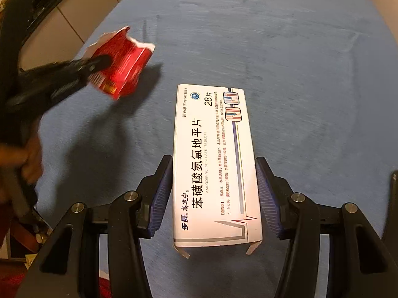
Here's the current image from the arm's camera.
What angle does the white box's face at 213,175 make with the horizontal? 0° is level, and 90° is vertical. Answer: 17°
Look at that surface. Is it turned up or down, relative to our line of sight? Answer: up
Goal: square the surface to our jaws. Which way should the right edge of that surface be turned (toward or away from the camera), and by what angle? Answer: turn it 6° toward the camera
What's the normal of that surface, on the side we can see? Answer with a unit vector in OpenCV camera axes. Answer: (0.06, -0.41, -0.91)
